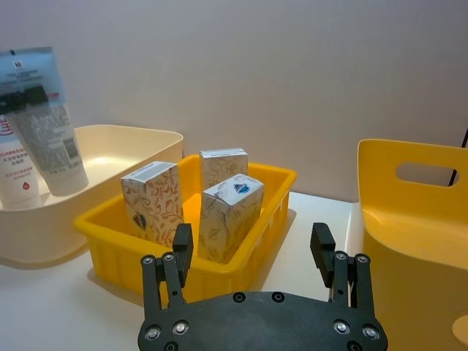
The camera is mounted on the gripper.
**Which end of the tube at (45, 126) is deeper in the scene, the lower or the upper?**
the lower end

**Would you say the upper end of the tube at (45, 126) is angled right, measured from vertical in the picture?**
no

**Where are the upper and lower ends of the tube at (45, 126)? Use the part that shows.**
(17, 48) and (69, 194)

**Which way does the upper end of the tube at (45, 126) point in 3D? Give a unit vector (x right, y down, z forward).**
x=-0.03, y=-0.88, z=-0.47

